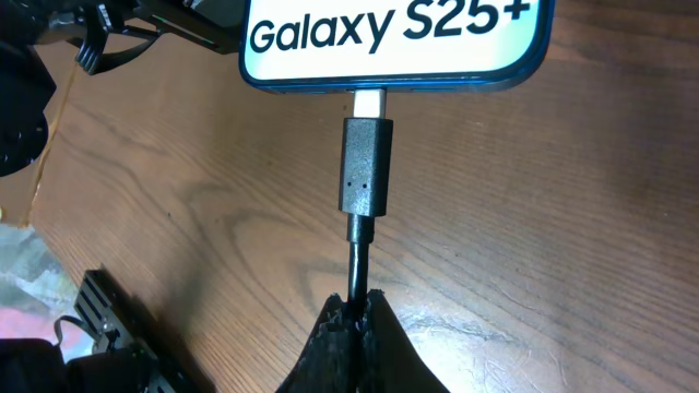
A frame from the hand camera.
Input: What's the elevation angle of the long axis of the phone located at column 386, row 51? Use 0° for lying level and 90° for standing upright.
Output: 11°
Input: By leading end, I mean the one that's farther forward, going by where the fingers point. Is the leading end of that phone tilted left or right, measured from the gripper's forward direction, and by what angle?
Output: 66° left
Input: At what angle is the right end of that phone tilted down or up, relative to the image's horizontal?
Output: 1° up
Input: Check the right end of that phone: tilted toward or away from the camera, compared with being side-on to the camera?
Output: Toward the camera
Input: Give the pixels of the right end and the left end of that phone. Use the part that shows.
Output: column 547, row 49 and column 238, row 55
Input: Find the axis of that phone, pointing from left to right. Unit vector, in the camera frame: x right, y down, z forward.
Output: (0.92, 0.14, -0.38)
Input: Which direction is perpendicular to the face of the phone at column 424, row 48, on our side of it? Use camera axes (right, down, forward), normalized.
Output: (-0.37, 0.02, -0.93)
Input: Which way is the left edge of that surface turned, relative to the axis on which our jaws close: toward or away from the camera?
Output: Away from the camera
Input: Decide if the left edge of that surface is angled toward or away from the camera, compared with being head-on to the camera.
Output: Away from the camera
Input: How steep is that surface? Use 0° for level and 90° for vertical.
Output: 15°
